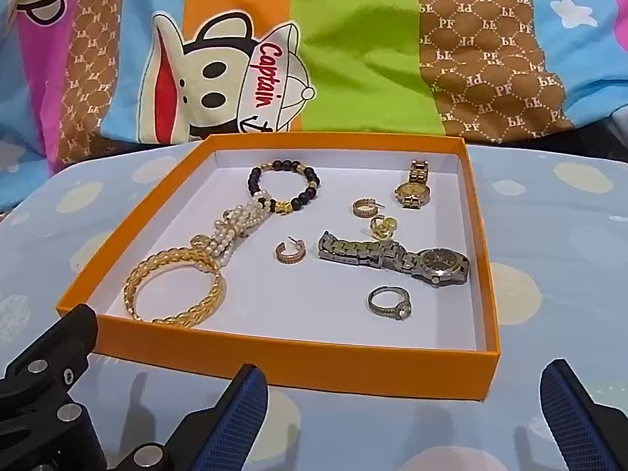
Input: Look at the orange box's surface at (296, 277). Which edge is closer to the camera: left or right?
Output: right
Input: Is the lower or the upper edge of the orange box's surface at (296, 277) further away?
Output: upper
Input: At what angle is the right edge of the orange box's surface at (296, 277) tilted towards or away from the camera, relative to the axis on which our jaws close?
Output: 1° away
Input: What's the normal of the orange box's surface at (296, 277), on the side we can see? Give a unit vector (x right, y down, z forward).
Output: x=-0.10, y=-0.81, z=-0.58
